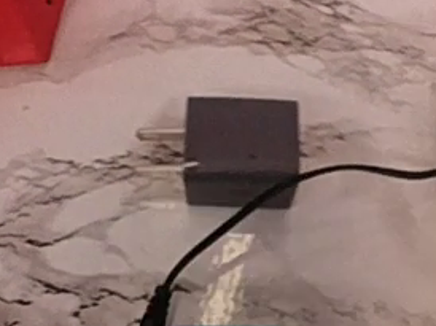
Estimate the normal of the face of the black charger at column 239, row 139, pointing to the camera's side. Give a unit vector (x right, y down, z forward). x=-0.01, y=-0.42, z=-0.91
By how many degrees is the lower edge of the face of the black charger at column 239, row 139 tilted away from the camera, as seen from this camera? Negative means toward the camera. -28
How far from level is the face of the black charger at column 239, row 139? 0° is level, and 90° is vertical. 0 degrees
